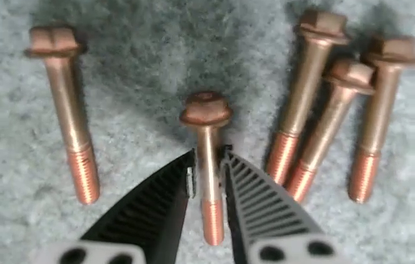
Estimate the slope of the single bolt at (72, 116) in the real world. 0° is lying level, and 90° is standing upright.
3 degrees
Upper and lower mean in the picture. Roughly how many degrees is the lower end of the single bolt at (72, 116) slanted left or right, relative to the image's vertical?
right by 13 degrees
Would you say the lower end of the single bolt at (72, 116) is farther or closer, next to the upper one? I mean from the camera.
farther
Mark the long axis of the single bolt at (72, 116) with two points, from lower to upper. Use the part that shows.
(91, 203) and (51, 25)
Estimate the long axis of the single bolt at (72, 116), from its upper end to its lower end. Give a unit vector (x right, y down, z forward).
[0.02, 0.90, 0.44]
